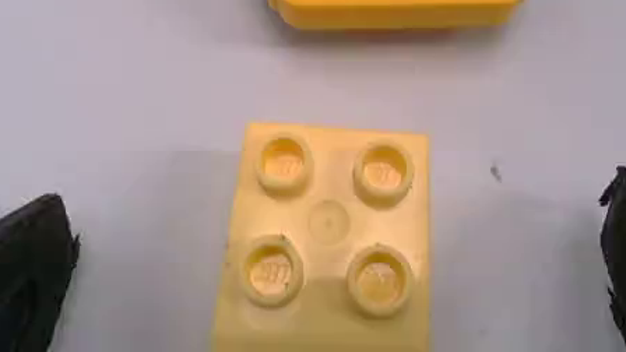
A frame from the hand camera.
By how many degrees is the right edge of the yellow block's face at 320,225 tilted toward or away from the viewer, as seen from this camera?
Toward the viewer by 1°
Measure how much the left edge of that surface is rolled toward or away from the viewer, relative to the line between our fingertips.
Toward the viewer by 1°
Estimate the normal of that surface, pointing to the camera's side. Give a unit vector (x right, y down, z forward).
(-0.03, -0.21, -0.98)
